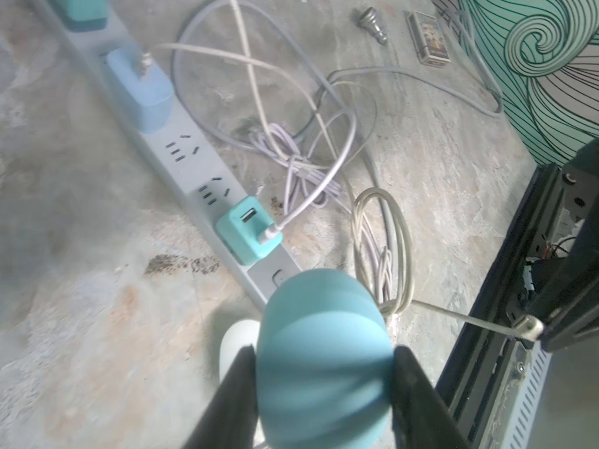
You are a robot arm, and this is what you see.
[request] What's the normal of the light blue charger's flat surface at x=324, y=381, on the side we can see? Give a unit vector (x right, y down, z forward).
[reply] [0.07, 0.18, -0.98]
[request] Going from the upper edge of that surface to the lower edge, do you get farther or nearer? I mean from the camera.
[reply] farther
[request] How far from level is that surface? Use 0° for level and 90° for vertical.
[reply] 30 degrees
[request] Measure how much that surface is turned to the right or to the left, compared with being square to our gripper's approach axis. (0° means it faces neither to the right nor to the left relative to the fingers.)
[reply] right by 9 degrees
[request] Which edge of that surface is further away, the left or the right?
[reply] right
